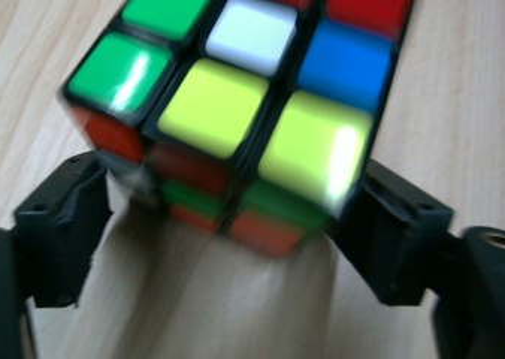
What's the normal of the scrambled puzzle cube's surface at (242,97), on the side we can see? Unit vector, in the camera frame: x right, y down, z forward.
(0.16, -0.27, -0.95)
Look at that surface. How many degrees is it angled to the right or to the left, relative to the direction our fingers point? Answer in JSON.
{"direction": "left", "degrees": 1}
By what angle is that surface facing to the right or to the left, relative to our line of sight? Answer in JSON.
{"direction": "right", "degrees": 8}
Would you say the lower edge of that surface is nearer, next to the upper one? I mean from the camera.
yes
